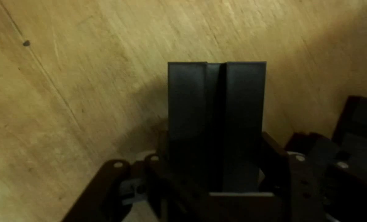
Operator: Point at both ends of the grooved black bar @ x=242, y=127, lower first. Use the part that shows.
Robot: x=237, y=193 and x=248, y=62
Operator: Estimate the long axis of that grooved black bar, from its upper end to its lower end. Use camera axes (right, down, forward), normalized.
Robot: (-0.04, 0.99, 0.16)
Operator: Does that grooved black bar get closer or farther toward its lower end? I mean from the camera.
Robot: farther
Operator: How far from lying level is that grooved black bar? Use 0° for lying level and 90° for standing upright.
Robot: 4 degrees
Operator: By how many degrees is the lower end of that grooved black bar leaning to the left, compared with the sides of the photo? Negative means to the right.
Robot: 5
